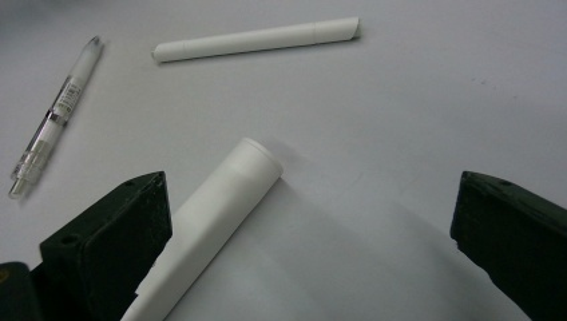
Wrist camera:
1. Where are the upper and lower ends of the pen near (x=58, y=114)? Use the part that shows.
(x=100, y=37) and (x=13, y=198)
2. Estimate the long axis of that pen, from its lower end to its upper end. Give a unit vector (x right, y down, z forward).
(0.00, -0.85, 0.53)
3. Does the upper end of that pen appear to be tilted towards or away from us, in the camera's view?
Away from us.
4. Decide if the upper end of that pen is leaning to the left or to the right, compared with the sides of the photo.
To the right.
